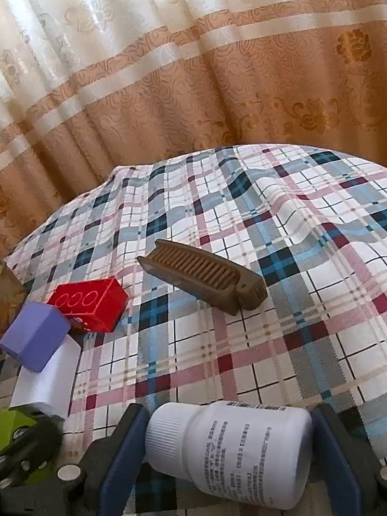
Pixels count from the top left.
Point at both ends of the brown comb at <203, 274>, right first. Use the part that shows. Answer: <265, 300> and <140, 249>
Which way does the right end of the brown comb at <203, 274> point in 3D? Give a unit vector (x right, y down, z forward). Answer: x=0.63, y=0.23, z=-0.74
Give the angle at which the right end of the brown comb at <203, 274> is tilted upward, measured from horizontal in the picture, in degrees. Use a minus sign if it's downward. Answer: -22
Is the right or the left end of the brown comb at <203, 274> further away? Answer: left
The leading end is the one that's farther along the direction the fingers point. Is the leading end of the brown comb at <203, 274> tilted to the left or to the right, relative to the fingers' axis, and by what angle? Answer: left by 46 degrees
